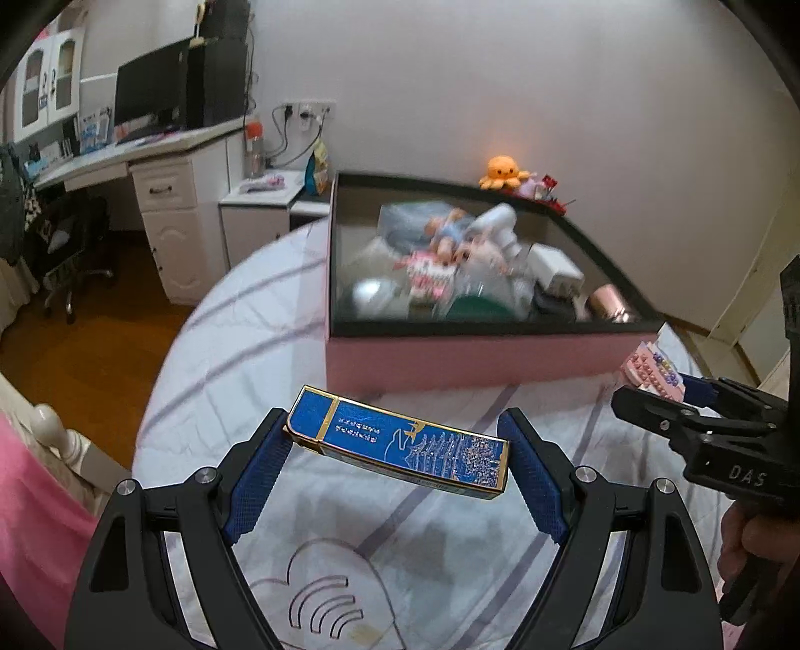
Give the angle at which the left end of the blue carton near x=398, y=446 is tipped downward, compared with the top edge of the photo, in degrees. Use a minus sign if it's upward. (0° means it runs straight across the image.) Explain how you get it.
Ends: left x=290, y=407; right x=509, y=475
Result: -17

